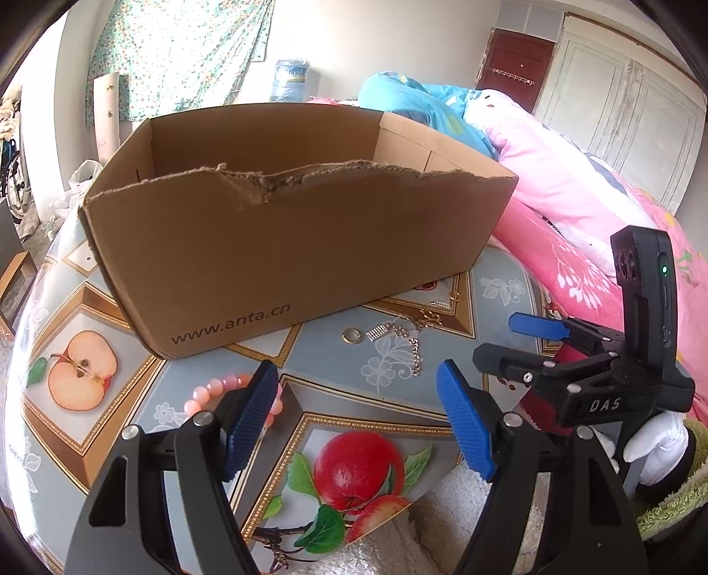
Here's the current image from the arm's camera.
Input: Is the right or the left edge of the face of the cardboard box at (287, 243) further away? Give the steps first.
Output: Normal (right, down, forward): x=0.46, y=0.69, z=-0.56
Result: Right
